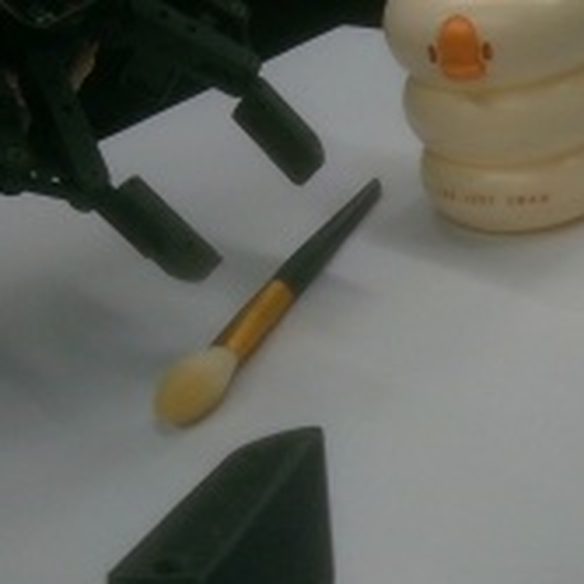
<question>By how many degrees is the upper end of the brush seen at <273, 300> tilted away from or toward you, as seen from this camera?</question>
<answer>45° away from me.</answer>
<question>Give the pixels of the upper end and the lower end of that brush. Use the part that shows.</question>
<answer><378, 183> and <164, 422></answer>
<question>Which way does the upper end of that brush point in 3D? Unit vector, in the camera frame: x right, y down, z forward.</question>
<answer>(0.47, -0.54, 0.70)</answer>
